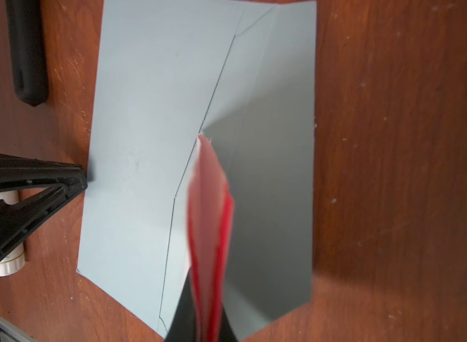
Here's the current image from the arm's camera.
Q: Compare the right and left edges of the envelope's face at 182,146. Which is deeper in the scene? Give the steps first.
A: Normal (right, down, forward): x=-0.21, y=0.18, z=-0.96
Result: The left edge.
